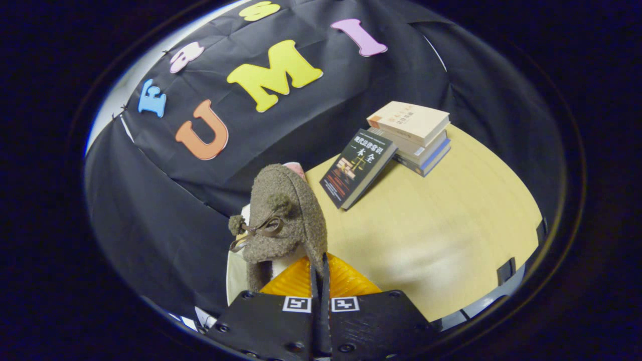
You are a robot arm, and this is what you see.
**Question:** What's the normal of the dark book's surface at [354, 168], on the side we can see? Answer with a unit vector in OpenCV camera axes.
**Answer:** (-0.74, -0.34, -0.57)

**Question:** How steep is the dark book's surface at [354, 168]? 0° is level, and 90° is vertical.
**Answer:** 20°.

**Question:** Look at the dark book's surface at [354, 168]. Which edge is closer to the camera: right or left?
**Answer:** Right.

